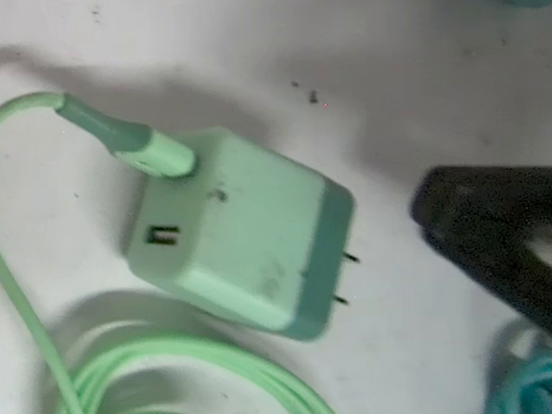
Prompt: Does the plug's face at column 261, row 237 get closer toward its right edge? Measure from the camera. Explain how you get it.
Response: Normal (right, down, forward): [0.68, -0.07, -0.73]
Result: no

